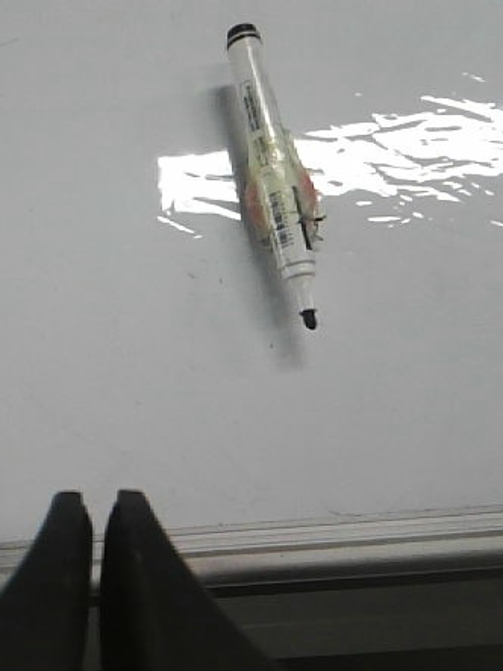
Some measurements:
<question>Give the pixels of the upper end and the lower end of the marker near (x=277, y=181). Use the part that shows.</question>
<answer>(x=238, y=24) and (x=314, y=328)</answer>
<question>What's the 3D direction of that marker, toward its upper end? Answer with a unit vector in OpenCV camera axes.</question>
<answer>[-0.21, -0.95, 0.23]</answer>
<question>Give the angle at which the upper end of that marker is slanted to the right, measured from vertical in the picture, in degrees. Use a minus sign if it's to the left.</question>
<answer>-14</answer>
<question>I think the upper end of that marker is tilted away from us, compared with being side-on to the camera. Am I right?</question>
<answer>yes</answer>
